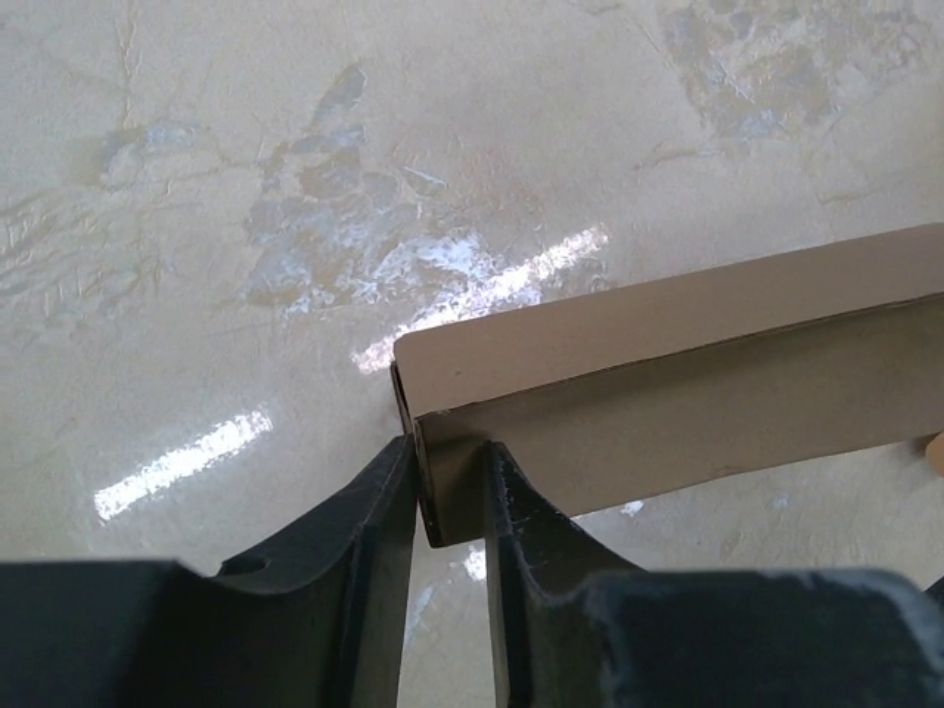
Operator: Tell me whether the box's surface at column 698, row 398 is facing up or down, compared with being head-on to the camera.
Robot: Down
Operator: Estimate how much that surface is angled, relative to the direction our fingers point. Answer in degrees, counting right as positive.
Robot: 10
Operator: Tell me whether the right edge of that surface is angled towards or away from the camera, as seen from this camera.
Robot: Away from the camera
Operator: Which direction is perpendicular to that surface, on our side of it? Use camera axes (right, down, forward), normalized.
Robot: (0.17, 0.46, -0.87)
